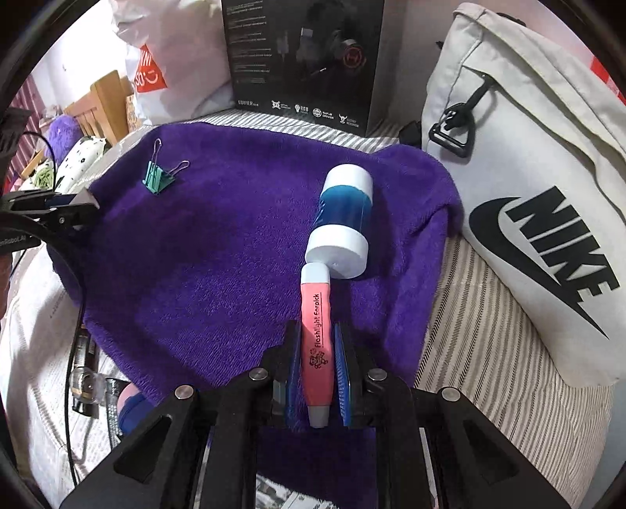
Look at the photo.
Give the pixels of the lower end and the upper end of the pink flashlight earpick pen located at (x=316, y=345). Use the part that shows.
(x=320, y=427) and (x=313, y=262)

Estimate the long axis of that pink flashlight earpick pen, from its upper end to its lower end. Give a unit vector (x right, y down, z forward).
x=0.03, y=0.88, z=-0.47

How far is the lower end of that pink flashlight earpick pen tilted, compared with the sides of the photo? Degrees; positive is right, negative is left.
2

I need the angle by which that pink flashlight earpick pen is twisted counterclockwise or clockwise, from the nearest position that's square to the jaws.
3 deg counterclockwise

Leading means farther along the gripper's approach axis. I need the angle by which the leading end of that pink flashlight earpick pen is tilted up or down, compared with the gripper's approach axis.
50 deg up

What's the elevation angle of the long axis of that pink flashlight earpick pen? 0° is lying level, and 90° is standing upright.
5 deg

